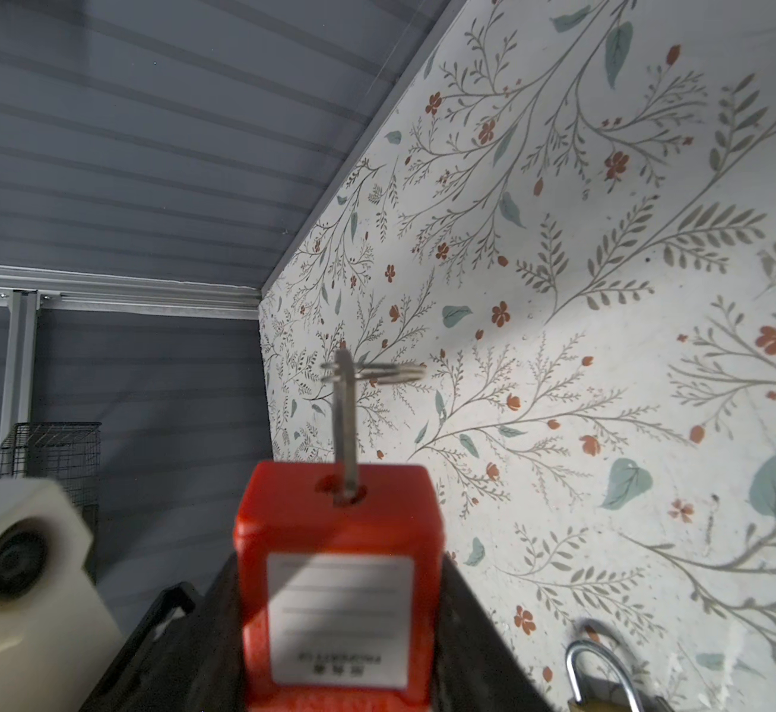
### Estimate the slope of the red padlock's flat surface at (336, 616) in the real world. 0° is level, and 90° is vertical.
58 deg

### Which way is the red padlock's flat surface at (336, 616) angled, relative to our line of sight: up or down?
Down

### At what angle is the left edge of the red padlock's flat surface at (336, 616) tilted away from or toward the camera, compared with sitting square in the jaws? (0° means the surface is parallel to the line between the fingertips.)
Away by 3 deg

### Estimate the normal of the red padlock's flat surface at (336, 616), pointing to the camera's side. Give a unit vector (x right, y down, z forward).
x=0.06, y=0.24, z=-0.97

